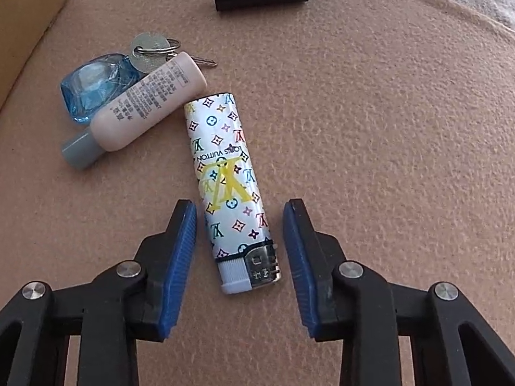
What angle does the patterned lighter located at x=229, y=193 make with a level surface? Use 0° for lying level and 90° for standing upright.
0°
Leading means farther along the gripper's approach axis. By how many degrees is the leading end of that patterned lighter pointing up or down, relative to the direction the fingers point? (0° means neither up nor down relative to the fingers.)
up by 51°
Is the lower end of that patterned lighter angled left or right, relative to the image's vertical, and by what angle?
right by 13°
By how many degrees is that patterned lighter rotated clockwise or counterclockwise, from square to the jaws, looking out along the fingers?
counterclockwise by 16°
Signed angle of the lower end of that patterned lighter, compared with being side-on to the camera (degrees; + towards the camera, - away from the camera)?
13
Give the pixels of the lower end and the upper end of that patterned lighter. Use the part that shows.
x=252, y=289 and x=209, y=96
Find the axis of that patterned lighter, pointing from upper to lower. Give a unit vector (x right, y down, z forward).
[0.24, 0.95, -0.19]
